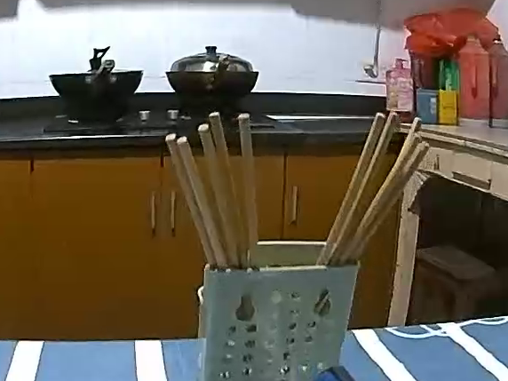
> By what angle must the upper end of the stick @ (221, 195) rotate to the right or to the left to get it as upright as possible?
Turn it to the right by 12 degrees.
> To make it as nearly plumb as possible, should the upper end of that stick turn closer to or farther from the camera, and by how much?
Turn it farther from the camera by 30 degrees.
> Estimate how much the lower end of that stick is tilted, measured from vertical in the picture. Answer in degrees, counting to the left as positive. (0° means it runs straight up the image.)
-12
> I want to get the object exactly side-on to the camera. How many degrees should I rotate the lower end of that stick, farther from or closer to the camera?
Turn it closer to the camera by 41 degrees.
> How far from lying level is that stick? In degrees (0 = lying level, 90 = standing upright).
58 degrees.
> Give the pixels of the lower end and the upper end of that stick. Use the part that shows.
(235, 267) and (205, 123)
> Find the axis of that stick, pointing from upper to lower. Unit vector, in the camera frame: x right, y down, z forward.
x=0.11, y=0.75, z=0.65
